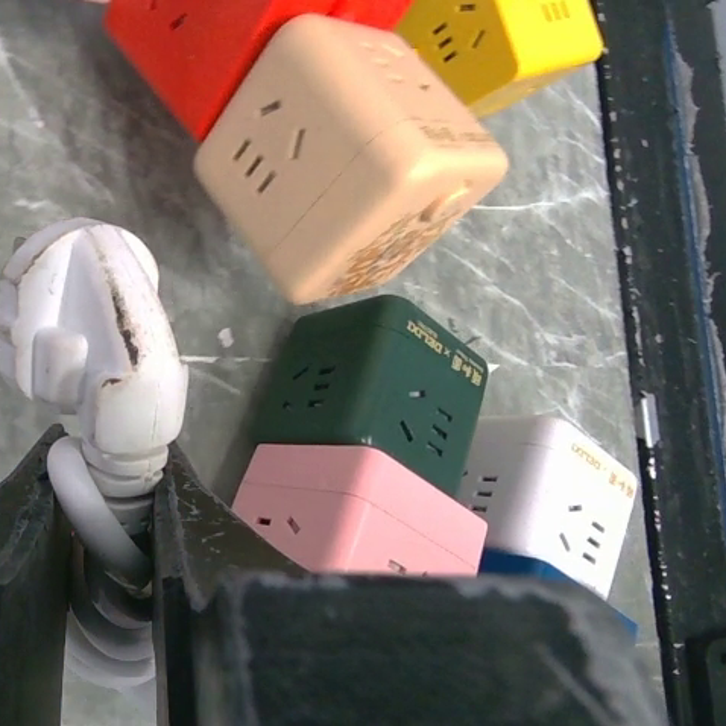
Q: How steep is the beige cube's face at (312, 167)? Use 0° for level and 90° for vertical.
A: 69 degrees
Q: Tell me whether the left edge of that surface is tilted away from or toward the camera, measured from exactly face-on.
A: Away from the camera
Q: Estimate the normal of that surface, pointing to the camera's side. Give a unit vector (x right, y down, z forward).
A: (-0.44, 0.14, -0.89)
